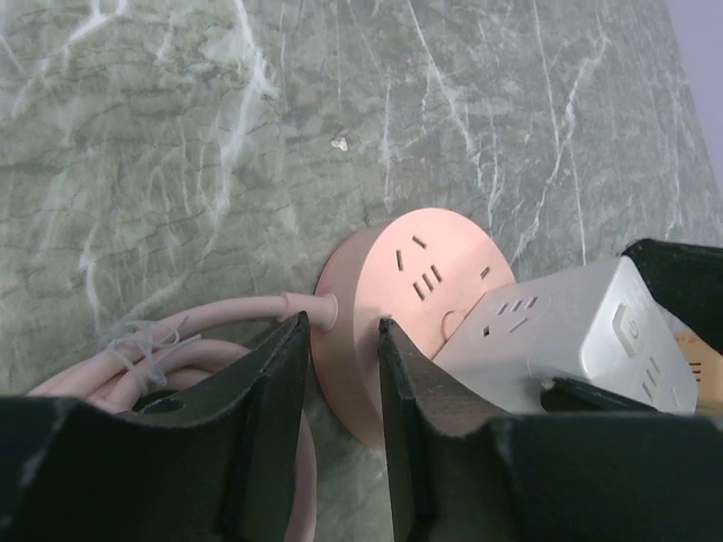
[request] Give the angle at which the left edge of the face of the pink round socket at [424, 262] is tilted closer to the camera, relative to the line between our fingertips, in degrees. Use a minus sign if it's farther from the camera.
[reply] 35
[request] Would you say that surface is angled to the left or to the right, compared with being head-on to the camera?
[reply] right
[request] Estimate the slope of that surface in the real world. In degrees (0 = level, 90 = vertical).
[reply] 2°
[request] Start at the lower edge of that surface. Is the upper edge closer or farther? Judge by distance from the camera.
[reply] farther
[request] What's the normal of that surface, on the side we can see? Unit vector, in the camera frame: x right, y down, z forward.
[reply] (0.58, -0.18, -0.80)
